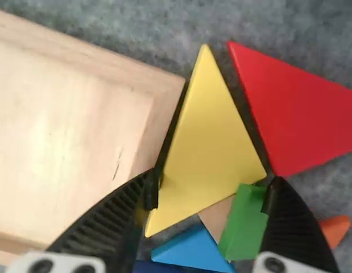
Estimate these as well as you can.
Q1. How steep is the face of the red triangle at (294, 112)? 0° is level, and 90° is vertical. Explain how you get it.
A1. Normal (right, down, forward): [0.02, 0.30, -0.95]
Up: [0.02, 0.32, -0.95]
Result: 1 degree

